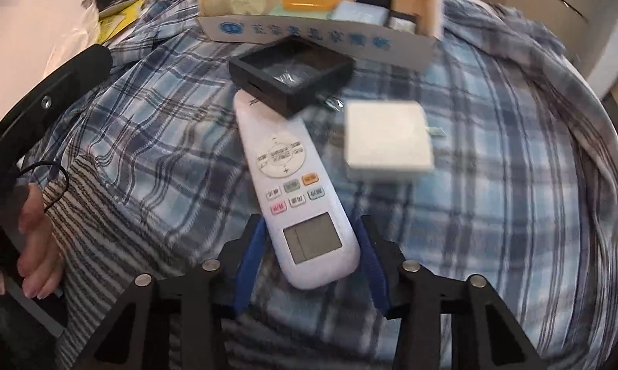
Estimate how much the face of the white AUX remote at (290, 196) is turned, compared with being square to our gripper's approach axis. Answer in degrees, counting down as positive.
-42
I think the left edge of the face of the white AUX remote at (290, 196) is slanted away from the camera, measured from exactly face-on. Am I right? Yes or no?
yes
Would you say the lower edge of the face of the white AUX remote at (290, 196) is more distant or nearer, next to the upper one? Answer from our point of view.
nearer
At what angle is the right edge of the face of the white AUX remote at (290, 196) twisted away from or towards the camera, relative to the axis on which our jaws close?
towards the camera by 7°
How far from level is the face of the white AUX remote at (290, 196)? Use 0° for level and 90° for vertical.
1°
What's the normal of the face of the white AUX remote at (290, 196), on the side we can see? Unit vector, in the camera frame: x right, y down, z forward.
[-0.12, -0.36, -0.93]
